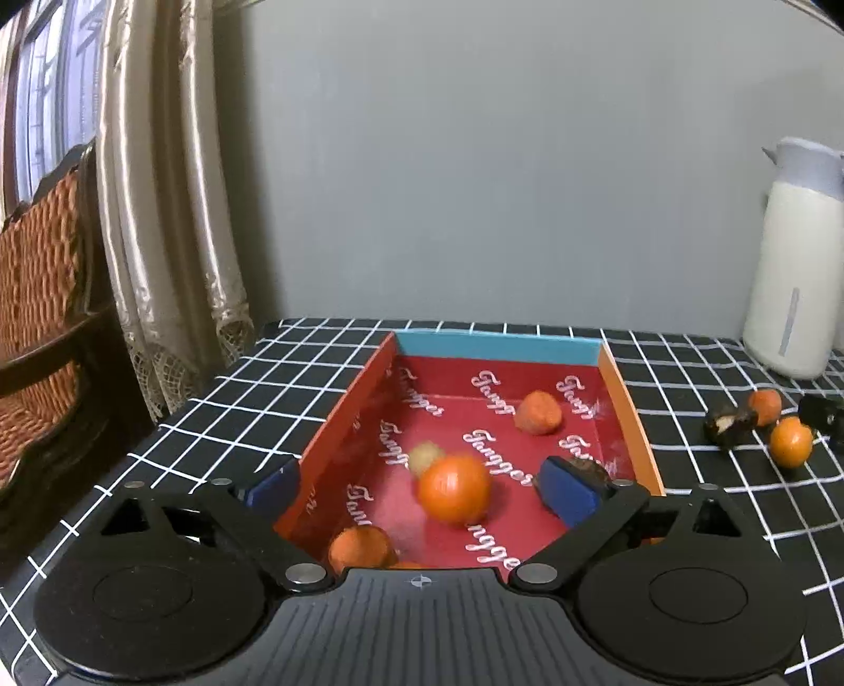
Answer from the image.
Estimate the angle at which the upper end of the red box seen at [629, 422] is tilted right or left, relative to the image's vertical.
20° left
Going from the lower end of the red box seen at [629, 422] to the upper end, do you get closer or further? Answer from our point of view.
further
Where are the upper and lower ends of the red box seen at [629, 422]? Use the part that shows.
[598, 346] and [654, 498]
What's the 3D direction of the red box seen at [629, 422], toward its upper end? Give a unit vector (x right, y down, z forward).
[0.21, -0.42, 0.88]
